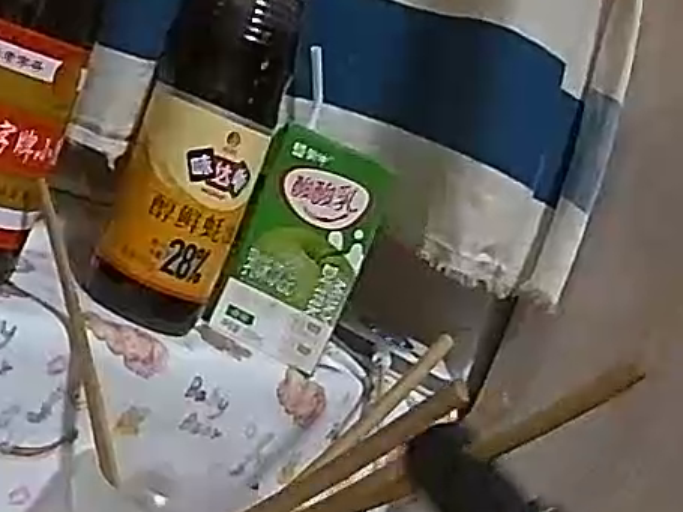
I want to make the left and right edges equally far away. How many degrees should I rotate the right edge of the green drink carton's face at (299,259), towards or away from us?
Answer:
Turn it towards us by 1 degree.
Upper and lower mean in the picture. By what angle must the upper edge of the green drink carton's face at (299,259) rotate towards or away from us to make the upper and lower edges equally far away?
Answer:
Turn it away from us by 6 degrees.
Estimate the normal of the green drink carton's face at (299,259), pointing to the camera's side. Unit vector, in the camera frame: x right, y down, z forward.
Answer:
[0.07, 0.11, -0.99]
